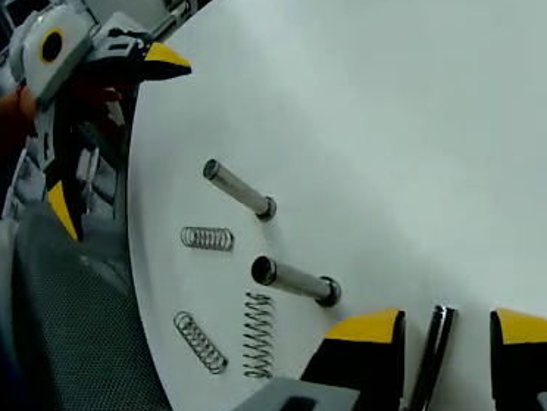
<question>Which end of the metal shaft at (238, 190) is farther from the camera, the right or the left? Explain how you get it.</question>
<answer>Ends: right (274, 214); left (204, 164)
Axis, left to right (right, down, forward): (0.56, 0.37, 0.74)
Result: Right.</answer>
